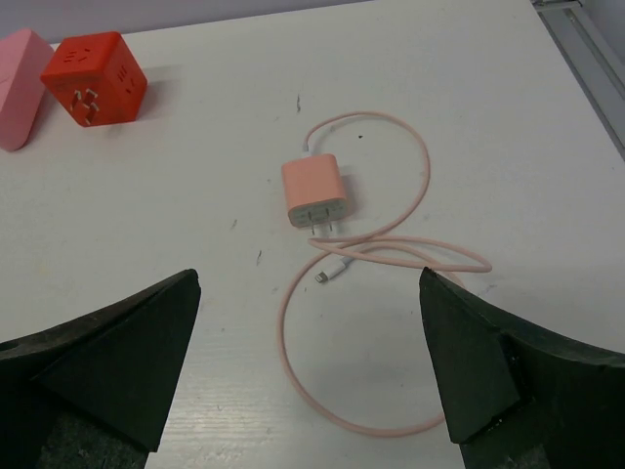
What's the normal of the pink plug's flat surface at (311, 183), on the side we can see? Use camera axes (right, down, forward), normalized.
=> (-0.17, -0.48, -0.86)
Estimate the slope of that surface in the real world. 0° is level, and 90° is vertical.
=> 3 degrees
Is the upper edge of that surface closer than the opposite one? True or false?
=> false
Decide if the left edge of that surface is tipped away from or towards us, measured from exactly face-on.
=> away
